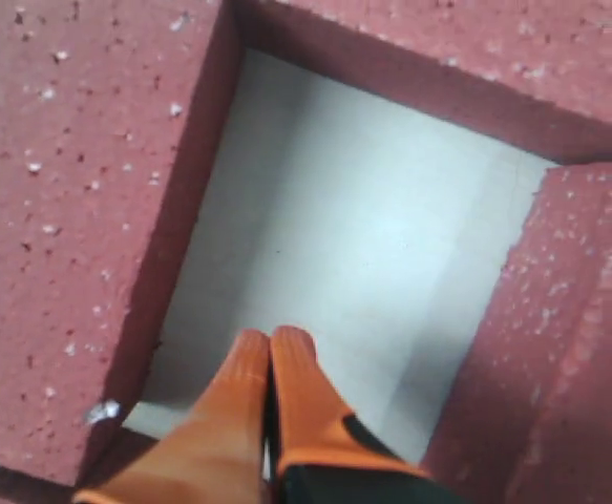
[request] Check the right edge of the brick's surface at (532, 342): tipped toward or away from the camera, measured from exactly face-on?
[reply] Toward the camera.
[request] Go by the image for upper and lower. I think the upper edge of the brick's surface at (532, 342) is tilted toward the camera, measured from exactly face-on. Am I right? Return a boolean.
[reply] False
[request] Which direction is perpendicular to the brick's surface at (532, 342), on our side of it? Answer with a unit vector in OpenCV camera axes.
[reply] (-0.93, -0.36, -0.07)
